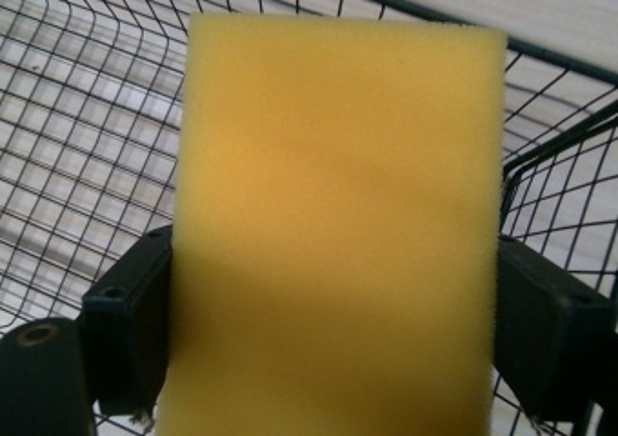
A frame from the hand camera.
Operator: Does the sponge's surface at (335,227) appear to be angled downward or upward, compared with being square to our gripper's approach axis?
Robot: upward
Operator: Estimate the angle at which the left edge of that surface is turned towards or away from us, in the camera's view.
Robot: towards us by 7 deg
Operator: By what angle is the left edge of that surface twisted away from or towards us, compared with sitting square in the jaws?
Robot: away from us by 1 deg
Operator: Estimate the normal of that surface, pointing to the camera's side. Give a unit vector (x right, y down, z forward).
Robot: [0.05, -0.01, -1.00]
